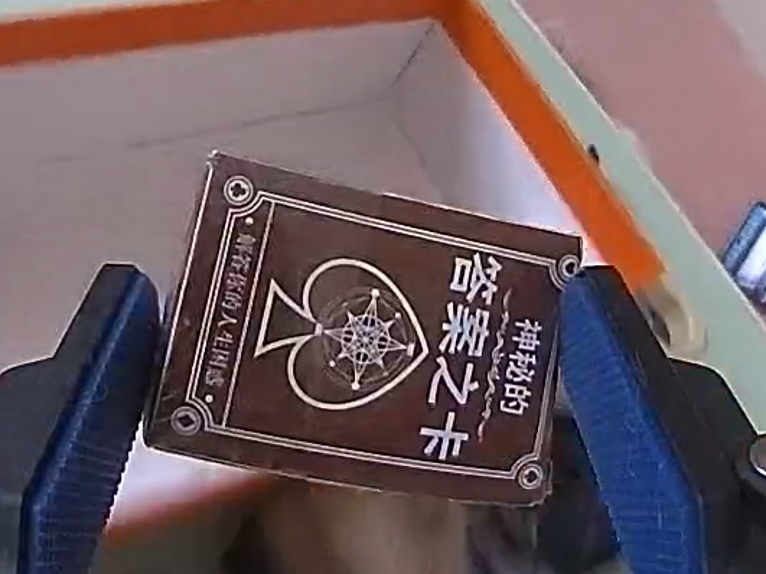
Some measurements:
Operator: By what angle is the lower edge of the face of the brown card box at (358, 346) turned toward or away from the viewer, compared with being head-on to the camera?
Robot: away by 4 degrees
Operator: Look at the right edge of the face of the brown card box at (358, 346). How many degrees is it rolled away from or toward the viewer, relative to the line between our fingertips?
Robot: away by 11 degrees
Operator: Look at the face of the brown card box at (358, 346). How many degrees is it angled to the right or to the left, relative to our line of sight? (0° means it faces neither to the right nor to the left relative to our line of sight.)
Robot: right by 12 degrees
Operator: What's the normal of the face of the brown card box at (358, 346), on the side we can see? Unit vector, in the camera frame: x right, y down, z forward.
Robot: [0.24, 0.00, -0.97]
